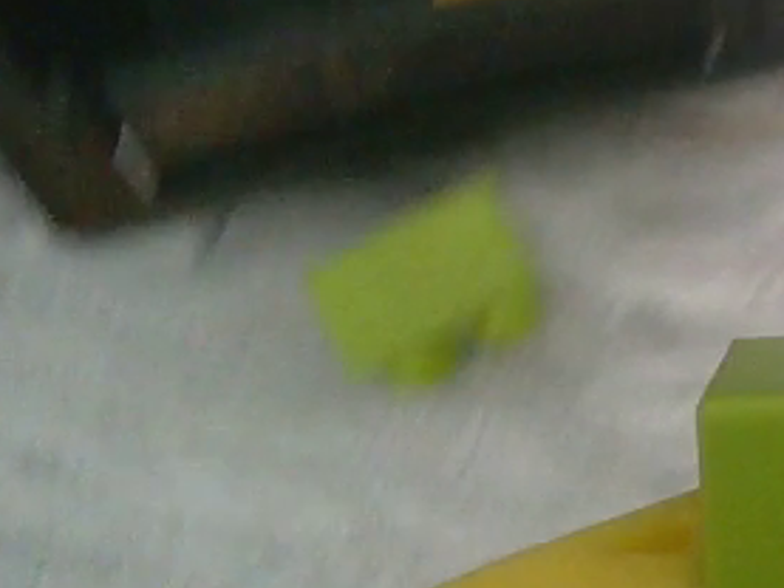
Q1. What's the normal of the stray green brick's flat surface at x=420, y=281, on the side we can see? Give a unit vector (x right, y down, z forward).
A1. x=-0.21, y=-0.09, z=-0.97

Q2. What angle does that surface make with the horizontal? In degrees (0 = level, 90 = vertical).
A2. 1°

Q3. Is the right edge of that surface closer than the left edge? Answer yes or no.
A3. yes

